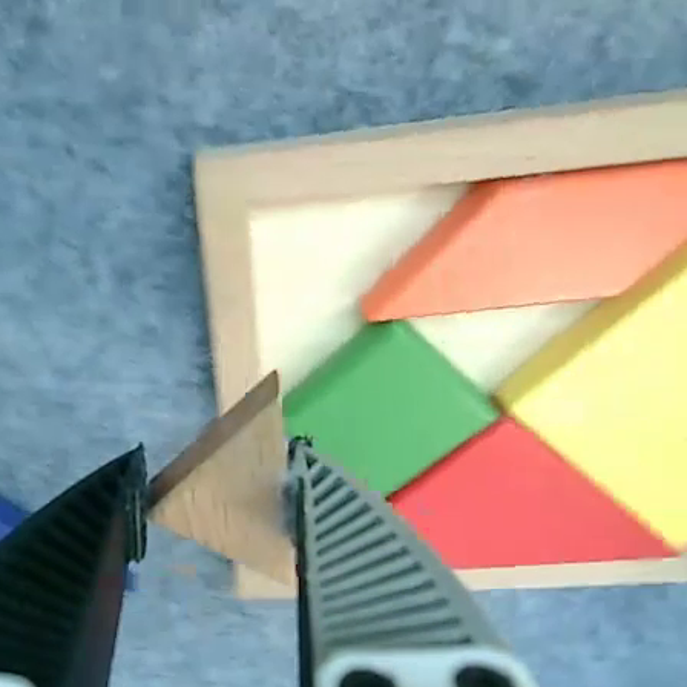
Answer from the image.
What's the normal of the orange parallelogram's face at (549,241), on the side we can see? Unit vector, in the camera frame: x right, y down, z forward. x=0.15, y=0.53, z=-0.84
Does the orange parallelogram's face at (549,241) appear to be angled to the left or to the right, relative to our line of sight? Right
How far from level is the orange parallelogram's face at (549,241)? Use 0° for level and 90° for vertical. 3 degrees
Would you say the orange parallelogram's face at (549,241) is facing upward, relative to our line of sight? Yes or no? No
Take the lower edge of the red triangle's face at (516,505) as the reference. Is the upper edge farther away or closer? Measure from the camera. Closer
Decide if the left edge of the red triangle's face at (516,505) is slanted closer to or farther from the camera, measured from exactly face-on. Closer
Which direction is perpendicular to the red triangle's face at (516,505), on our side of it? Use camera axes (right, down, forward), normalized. x=0.10, y=0.52, z=-0.85
